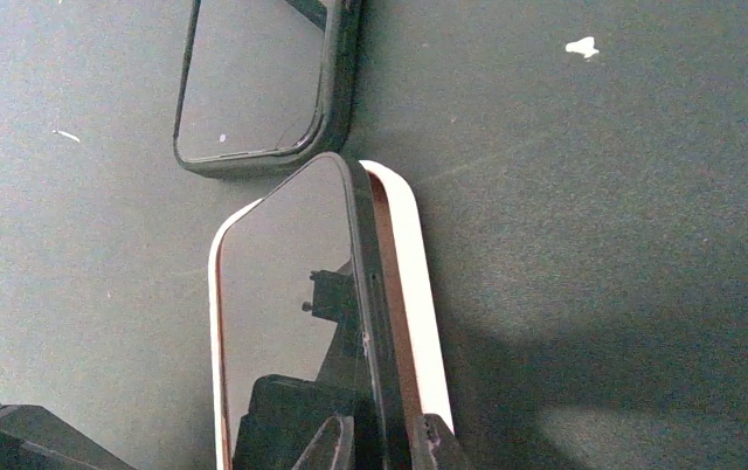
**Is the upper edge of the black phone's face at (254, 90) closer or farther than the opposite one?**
Farther

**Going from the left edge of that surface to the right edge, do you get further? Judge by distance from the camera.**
No

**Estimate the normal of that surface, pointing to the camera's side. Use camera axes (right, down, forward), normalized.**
(-0.54, -0.19, -0.82)

